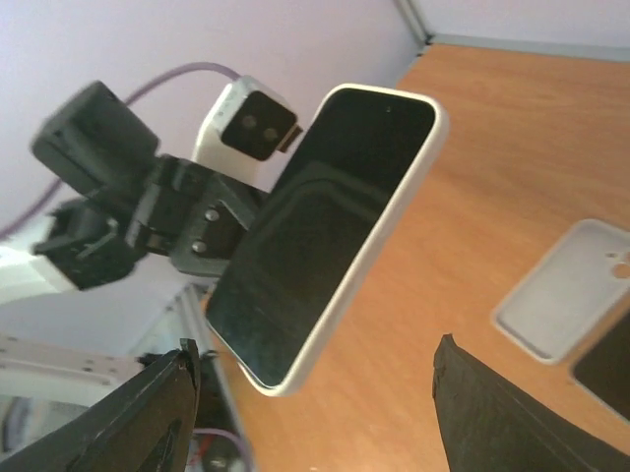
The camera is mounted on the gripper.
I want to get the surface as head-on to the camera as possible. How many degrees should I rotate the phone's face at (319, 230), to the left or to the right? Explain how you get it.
Normal (right, down, forward): [-0.59, -0.32, -0.74]
Result: Turn it right by 38°.
